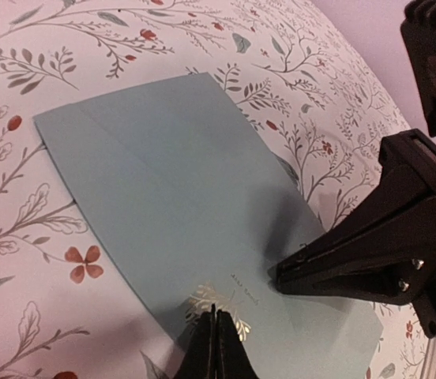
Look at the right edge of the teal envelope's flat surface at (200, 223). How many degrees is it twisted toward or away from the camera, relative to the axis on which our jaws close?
Away by 30°

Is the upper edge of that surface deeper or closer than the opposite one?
Deeper

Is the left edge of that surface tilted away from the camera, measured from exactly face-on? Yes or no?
No

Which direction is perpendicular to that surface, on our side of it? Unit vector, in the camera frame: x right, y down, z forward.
[0.50, -0.40, -0.77]

